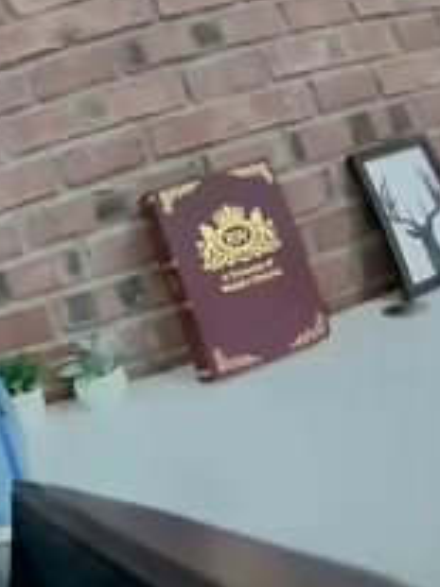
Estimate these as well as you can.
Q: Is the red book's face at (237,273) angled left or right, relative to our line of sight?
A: Right.
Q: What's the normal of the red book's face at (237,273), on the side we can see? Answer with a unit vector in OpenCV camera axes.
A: [0.36, -0.10, -0.93]
